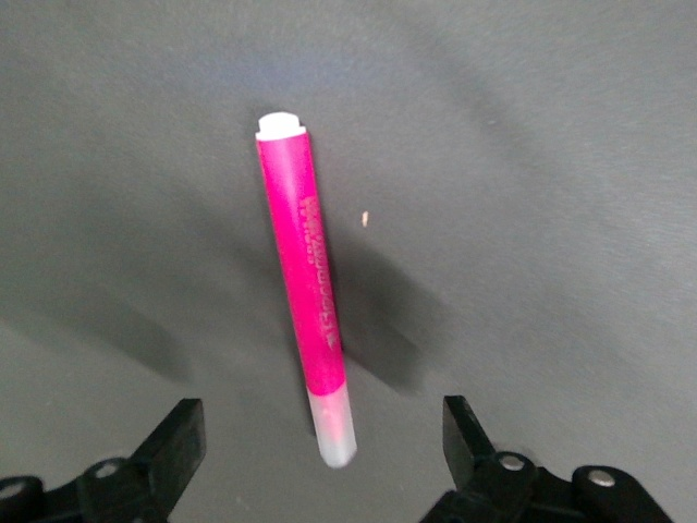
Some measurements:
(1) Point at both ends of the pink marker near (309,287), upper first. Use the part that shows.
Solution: (278,112) and (341,466)
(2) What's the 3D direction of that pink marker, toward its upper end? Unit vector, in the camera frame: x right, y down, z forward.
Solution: x=-0.12, y=-0.92, z=-0.38
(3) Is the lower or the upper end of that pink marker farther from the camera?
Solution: Lower
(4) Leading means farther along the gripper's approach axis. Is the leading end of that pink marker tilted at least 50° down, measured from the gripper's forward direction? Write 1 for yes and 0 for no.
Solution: 1
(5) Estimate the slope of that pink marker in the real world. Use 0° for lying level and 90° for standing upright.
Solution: 2°
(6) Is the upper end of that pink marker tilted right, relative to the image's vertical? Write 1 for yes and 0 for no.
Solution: 0
